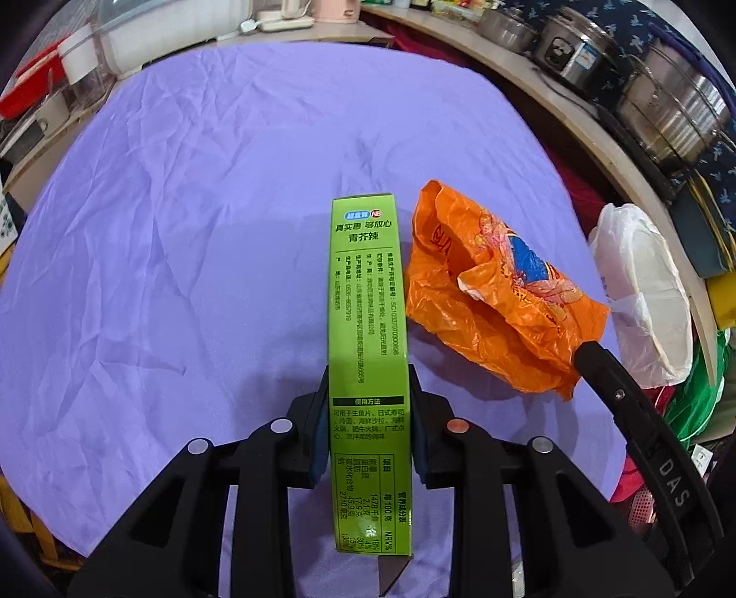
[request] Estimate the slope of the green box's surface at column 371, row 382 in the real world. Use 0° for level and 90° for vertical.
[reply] 20°
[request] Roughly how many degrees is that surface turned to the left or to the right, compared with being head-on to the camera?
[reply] 8° left
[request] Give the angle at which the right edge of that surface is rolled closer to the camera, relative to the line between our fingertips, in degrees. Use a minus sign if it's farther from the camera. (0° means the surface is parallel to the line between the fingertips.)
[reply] 9
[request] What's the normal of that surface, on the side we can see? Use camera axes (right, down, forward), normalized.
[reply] x=-0.15, y=-0.31, z=-0.94
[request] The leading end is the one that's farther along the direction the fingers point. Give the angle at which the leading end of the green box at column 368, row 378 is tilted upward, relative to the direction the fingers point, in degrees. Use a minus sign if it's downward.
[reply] 56
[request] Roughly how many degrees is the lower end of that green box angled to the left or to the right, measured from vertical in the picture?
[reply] 2° right
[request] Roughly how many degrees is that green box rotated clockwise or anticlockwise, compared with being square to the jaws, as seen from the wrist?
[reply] 2° anticlockwise
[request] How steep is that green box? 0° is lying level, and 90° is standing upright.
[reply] 4°
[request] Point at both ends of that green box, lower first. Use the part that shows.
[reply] column 373, row 557 and column 364, row 195
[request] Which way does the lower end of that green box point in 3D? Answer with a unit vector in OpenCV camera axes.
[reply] x=0.02, y=0.95, z=-0.31
